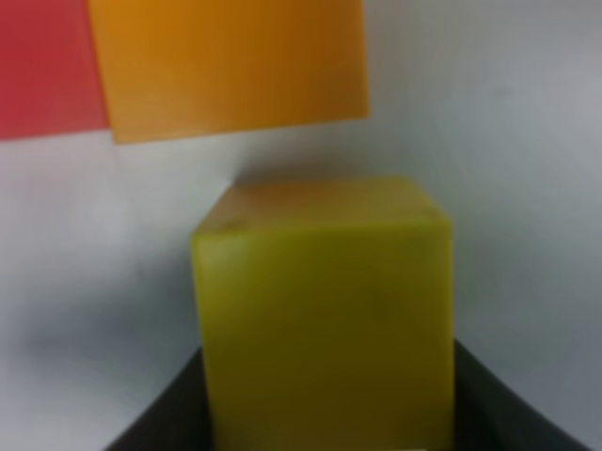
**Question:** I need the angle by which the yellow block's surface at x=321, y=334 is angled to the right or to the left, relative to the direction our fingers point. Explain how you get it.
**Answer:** Normal (right, down, forward): x=-0.01, y=0.21, z=-0.98
Fingers: x=-0.03, y=-0.38, z=0.92
Result: Left by 2 deg

